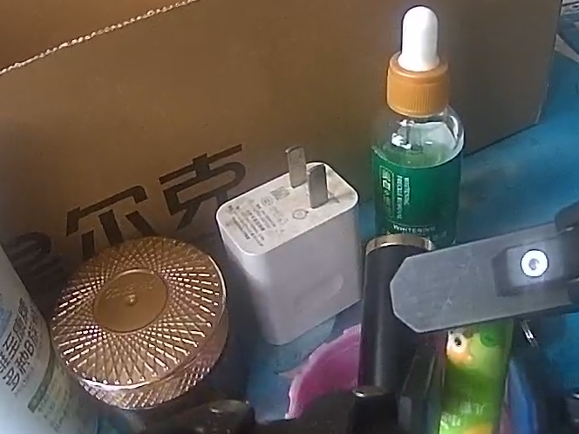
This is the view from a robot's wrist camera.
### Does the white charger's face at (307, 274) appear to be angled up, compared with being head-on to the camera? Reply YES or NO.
NO

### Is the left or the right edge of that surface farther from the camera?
The right edge

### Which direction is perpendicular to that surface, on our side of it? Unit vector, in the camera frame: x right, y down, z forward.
(0.48, 0.54, -0.69)

